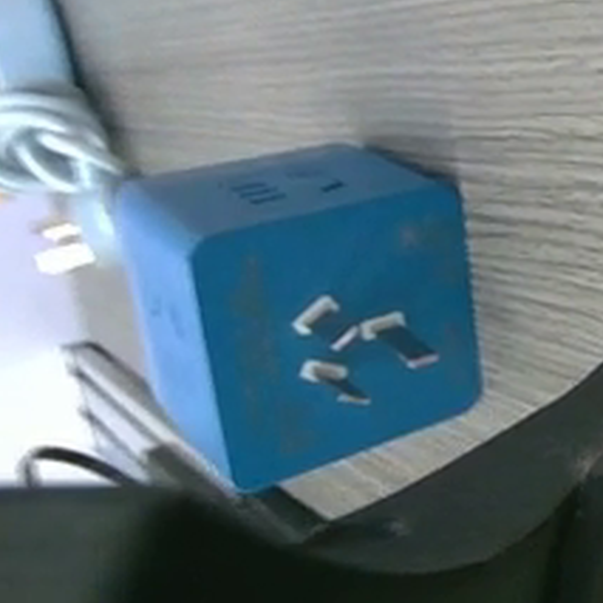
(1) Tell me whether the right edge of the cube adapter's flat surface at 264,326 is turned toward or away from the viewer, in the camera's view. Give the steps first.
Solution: Normal (right, down, forward): [0.34, 0.27, -0.90]
Result: away from the viewer
